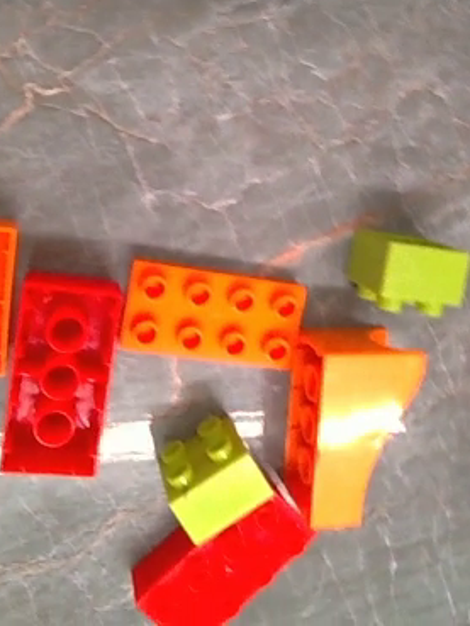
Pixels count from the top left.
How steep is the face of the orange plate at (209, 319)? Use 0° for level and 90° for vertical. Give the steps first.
Normal (right, down, forward): (0.24, 0.21, -0.95)
Up: (0.24, 0.25, -0.94)
Result: 3°
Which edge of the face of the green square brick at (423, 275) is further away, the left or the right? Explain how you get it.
Normal (right, down, forward): (0.22, 0.28, -0.93)
Result: right
